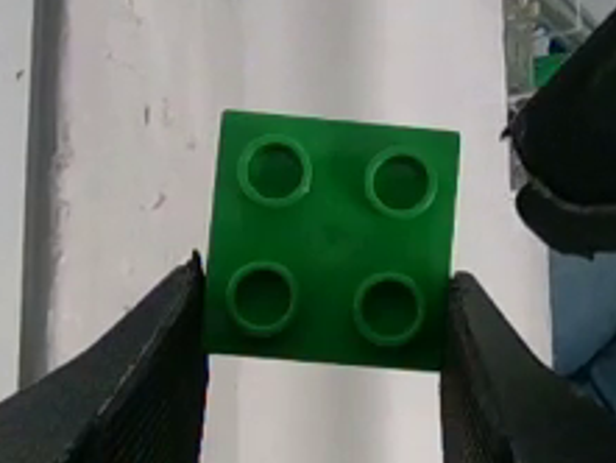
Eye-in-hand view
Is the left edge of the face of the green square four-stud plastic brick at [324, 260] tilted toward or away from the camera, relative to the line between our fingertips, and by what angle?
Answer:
toward the camera by 2 degrees
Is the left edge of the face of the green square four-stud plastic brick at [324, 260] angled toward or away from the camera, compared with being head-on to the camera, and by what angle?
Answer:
away from the camera by 1 degree
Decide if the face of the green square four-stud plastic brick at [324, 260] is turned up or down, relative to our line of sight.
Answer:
down
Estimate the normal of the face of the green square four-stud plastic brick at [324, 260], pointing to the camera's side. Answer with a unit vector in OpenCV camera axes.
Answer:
(-0.03, 0.12, -0.99)
